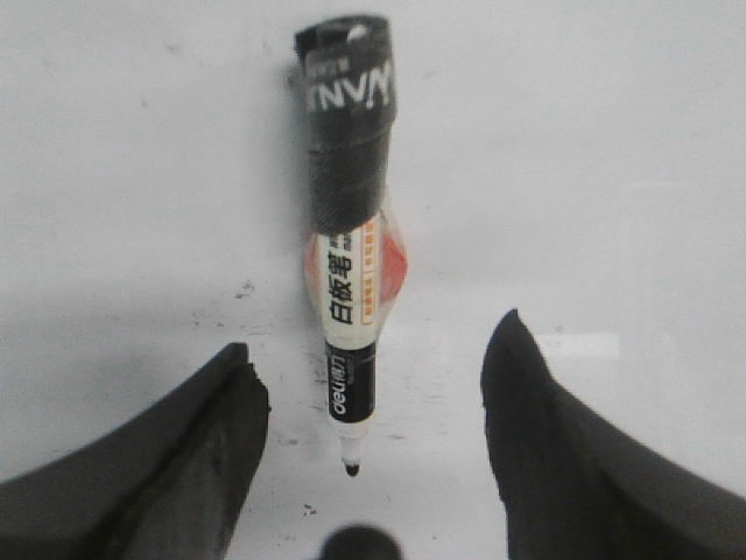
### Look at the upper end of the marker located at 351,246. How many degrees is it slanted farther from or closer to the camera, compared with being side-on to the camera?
Closer to the camera by 35°.

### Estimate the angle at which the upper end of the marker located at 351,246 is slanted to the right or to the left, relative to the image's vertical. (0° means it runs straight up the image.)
0°.

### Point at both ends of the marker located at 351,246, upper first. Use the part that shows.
351,15 and 350,475

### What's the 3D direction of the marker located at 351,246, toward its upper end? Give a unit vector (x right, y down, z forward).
x=0.02, y=-0.84, z=-0.55

